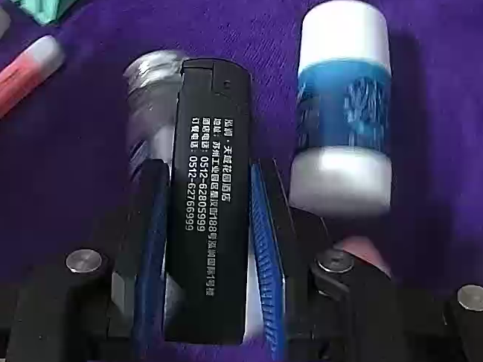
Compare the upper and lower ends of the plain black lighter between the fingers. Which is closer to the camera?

lower

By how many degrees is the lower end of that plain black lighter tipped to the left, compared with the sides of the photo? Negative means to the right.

1

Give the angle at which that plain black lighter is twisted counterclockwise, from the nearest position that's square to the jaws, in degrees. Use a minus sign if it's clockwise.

-2

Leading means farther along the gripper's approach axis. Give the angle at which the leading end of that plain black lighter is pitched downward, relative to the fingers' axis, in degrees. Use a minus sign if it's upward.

-47

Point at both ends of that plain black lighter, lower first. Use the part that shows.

(205, 344) and (213, 57)

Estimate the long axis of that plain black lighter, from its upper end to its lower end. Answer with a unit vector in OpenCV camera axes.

[0.00, 0.97, -0.23]

